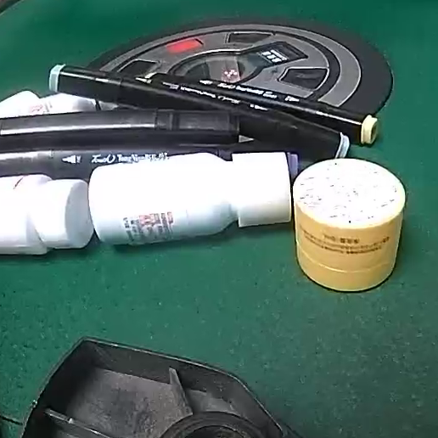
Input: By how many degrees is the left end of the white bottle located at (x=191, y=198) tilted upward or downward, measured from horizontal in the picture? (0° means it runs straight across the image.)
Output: 11° down.
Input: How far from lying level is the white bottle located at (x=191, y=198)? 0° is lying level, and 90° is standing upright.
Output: 0°.
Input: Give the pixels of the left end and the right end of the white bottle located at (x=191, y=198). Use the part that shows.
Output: (x=91, y=218) and (x=291, y=181)
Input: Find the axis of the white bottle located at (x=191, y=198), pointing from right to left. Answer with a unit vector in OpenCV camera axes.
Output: (-0.98, 0.18, -0.01)
